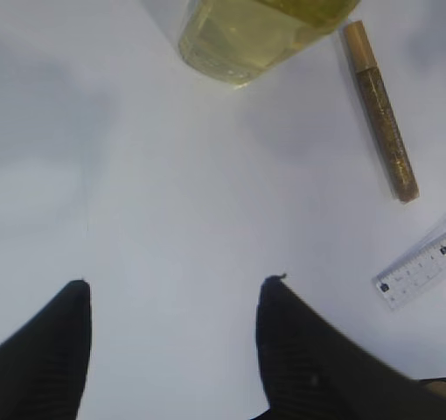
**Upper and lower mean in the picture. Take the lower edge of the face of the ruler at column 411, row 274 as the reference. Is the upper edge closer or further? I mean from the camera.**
closer

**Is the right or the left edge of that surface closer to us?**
left

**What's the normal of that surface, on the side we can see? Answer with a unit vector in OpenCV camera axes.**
[0.26, 0.11, -0.96]

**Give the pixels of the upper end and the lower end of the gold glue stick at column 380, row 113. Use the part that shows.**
column 351, row 24 and column 409, row 202

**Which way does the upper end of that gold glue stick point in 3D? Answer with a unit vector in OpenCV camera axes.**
[-0.35, -0.92, -0.18]

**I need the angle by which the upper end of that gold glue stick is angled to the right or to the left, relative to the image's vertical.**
18° left

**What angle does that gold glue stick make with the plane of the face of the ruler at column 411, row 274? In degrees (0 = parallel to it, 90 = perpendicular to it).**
0°

